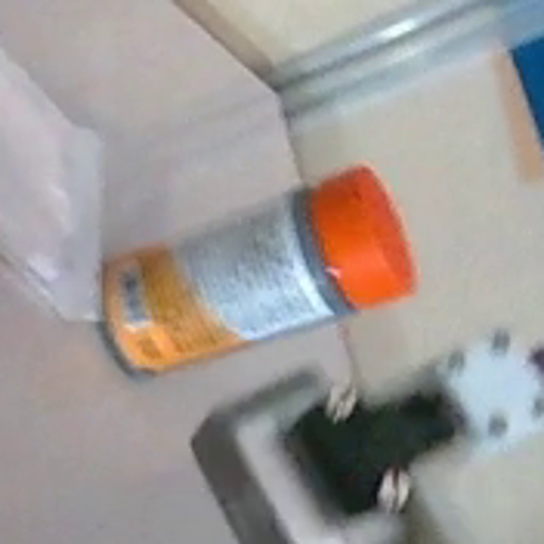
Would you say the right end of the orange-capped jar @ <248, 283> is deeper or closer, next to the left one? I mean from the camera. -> closer
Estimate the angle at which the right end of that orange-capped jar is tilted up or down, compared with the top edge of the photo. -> up by 19 degrees
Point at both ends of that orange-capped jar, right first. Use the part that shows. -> <403, 229> and <104, 333>
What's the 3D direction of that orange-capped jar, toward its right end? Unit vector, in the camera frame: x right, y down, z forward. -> [0.91, -0.33, -0.27]
